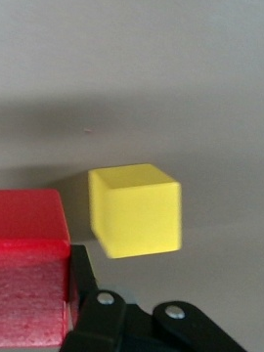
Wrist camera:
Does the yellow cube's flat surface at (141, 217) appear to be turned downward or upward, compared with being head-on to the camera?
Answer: down
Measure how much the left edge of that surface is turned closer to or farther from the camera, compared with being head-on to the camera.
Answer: closer by 20°
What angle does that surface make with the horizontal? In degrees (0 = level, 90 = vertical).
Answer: 6°
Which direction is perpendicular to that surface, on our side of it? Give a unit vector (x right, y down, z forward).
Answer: [0.31, 0.21, -0.93]
